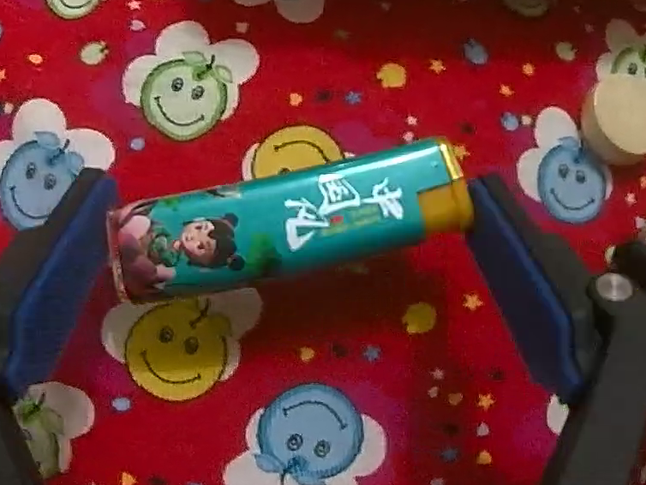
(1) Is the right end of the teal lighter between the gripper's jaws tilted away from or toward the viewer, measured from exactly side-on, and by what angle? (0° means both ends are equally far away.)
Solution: away by 4°
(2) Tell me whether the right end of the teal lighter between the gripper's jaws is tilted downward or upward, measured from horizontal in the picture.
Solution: up
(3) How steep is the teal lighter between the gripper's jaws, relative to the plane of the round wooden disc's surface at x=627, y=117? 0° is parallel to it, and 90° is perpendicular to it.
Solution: 1°
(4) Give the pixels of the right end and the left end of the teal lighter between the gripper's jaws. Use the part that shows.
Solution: x=463, y=176 and x=110, y=260
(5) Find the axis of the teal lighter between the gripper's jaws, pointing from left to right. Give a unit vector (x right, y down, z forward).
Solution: x=0.96, y=-0.25, z=0.11
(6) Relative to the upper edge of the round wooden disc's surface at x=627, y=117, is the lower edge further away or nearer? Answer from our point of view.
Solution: nearer
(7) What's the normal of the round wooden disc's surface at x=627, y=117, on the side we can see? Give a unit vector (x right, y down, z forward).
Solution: x=0.05, y=-0.17, z=-0.98
